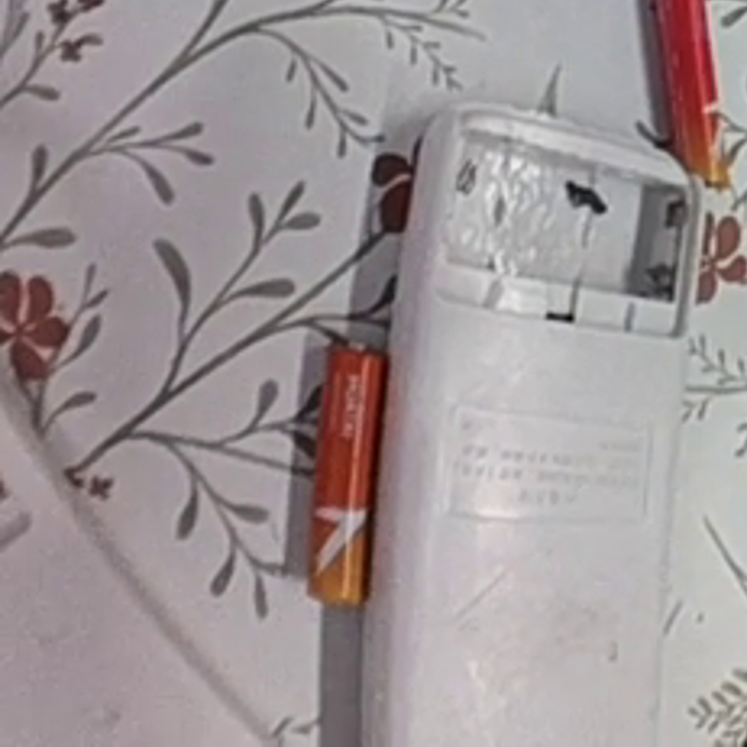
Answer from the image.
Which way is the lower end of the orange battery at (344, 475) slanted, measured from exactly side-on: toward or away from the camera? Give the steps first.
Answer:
Ends: lower (335, 604); upper (358, 347)
Axis, upper to lower (right, down, forward): (-0.16, 0.98, 0.08)
Result: away
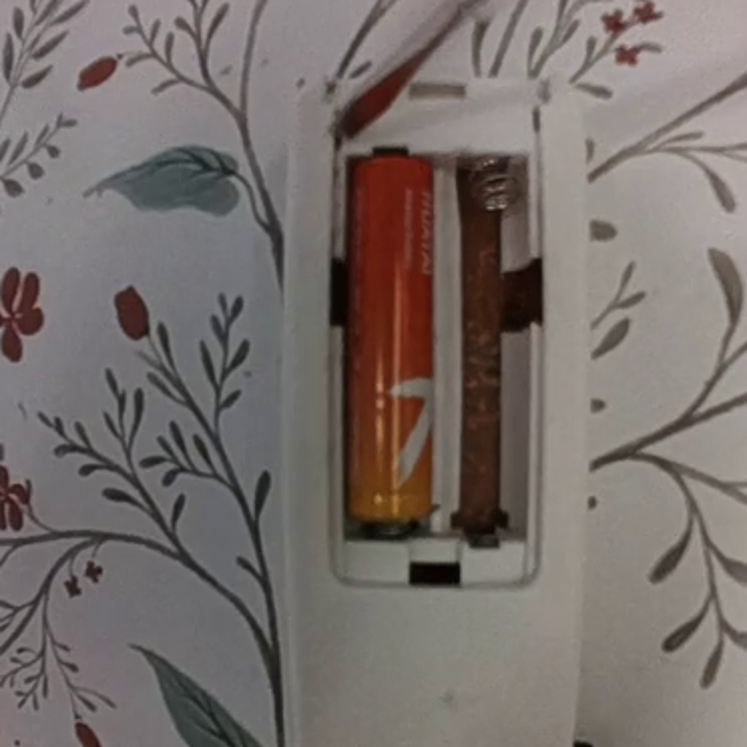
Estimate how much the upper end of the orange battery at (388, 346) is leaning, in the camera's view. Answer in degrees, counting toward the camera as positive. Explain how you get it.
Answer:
Ends: upper (389, 157); lower (388, 535)
Axis, lower to upper (right, down, forward): (0.00, -1.00, 0.04)
Result: -5
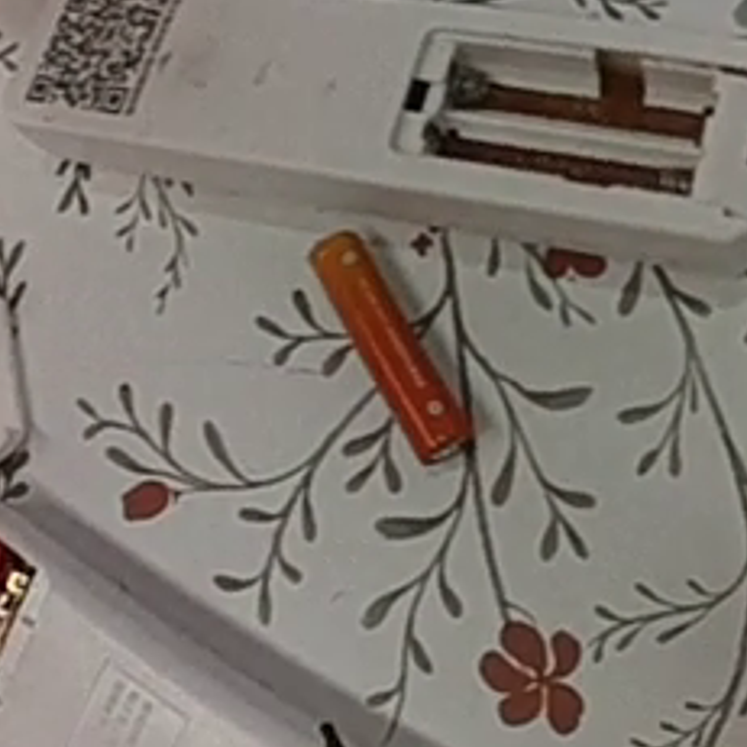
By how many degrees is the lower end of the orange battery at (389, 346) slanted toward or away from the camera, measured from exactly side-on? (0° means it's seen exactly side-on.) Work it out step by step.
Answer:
Ends: lower (451, 455); upper (329, 236)
Axis, upper to lower (right, down, forward): (0.45, 0.82, -0.36)
Result: 22 degrees toward
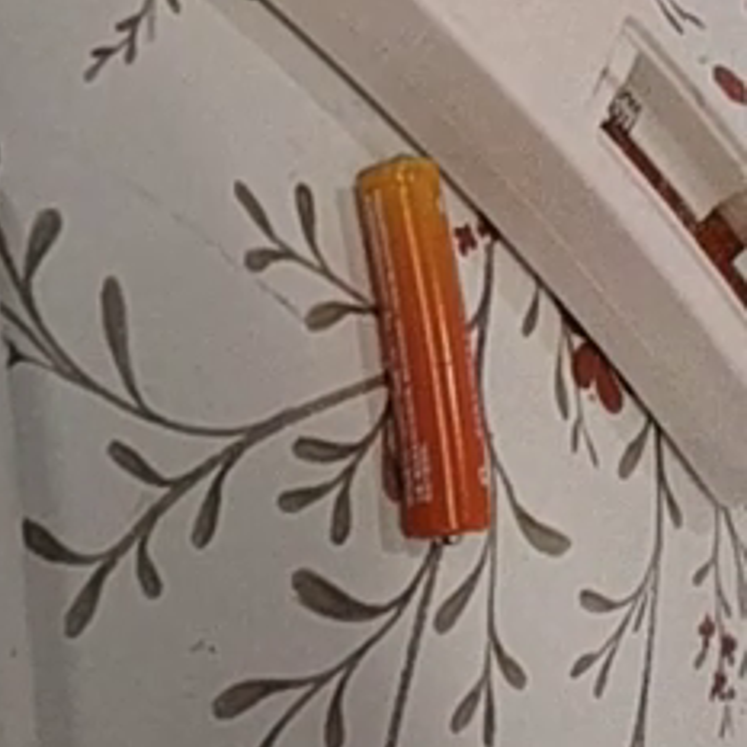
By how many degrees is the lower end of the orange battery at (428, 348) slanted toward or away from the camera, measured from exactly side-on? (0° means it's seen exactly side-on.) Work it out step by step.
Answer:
Ends: lower (449, 537); upper (394, 161)
Axis, upper to lower (right, down, forward): (0.14, 0.98, -0.16)
Result: 10 degrees toward
